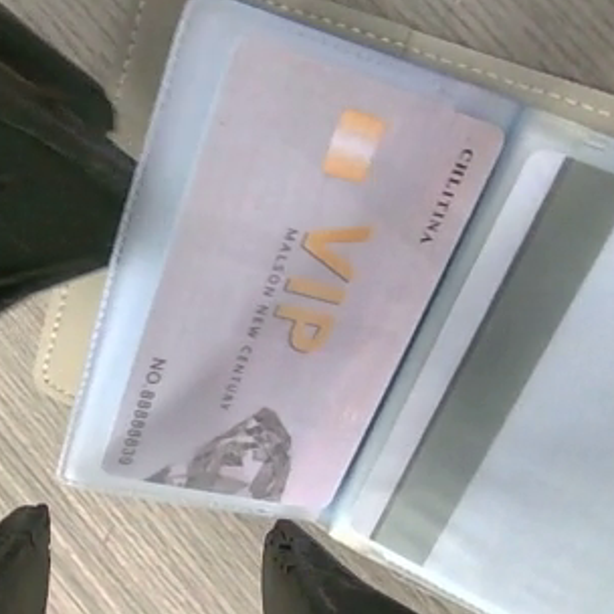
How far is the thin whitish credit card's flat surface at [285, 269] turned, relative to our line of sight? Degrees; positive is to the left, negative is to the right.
-20

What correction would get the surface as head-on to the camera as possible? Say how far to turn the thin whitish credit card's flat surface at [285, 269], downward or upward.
Turn it upward by 16°

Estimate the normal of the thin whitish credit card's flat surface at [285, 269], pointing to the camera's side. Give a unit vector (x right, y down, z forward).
(0.35, 0.30, -0.89)

